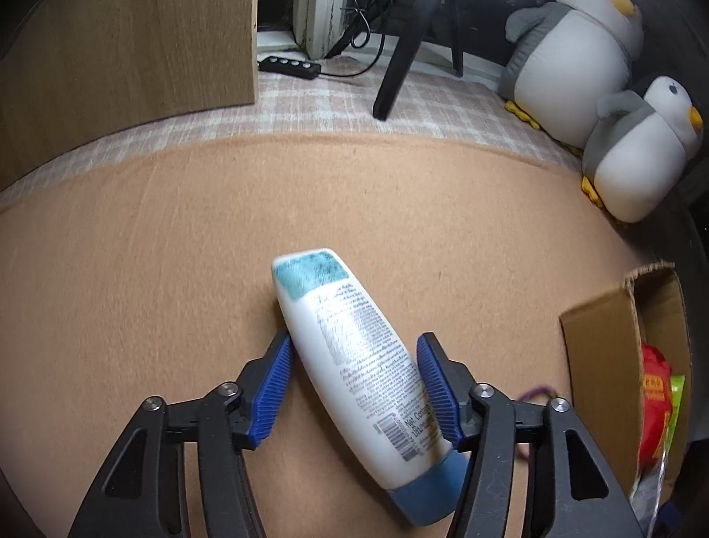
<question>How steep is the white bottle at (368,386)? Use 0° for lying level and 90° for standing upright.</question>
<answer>1 deg</answer>
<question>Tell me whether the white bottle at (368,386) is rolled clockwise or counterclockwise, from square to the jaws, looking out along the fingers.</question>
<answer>counterclockwise</answer>
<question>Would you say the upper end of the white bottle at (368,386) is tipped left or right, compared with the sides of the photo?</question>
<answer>left</answer>
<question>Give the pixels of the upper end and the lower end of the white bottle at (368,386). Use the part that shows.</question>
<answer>(295,249) and (448,514)</answer>
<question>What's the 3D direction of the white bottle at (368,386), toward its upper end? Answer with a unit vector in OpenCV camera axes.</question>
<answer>x=-0.48, y=-0.82, z=0.31</answer>
